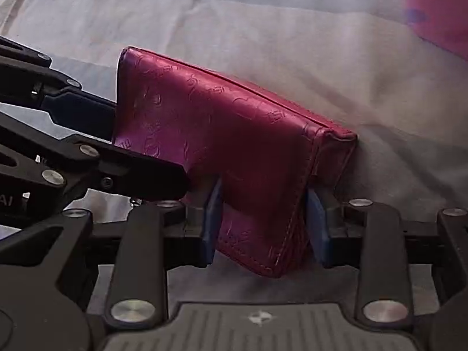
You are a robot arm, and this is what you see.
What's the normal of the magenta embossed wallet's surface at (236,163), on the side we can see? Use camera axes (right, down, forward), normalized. (-0.55, 0.22, -0.81)
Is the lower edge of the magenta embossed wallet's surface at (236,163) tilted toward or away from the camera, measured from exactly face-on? Away.
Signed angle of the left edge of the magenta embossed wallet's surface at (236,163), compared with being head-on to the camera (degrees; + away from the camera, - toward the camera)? 34
